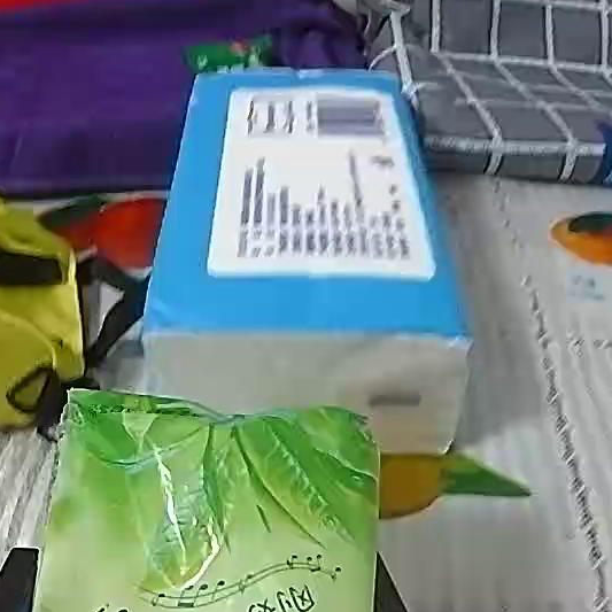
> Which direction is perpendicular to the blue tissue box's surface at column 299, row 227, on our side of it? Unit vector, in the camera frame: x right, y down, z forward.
[0.01, -0.72, -0.70]
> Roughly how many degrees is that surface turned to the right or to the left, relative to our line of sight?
0°.
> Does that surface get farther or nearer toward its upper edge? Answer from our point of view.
Farther.
